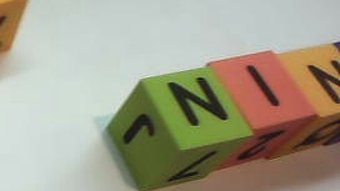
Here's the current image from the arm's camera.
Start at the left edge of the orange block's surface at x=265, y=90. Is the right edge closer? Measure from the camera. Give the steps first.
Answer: Normal (right, down, forward): [0.45, -0.59, -0.67]
Result: Nope
